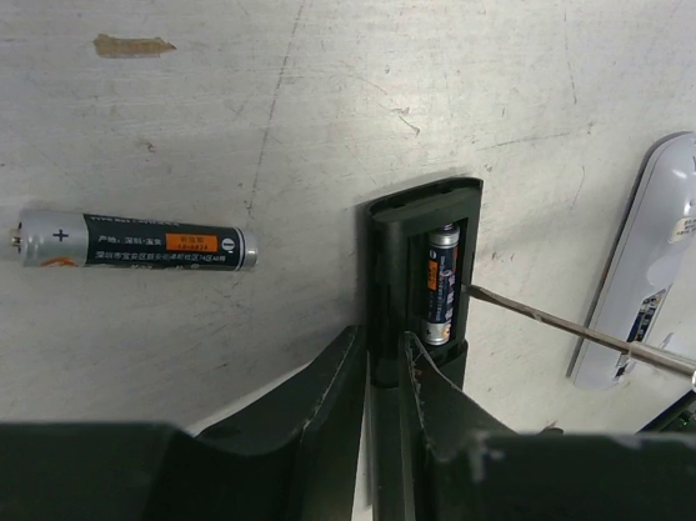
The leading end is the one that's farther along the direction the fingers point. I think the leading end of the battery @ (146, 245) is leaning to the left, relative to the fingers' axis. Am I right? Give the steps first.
Ends: right (257, 252); left (12, 236)
Axis, left to right (right, down, forward): (0.82, 0.05, 0.57)
Fingers: (0.08, -0.74, 0.66)
Result: nope
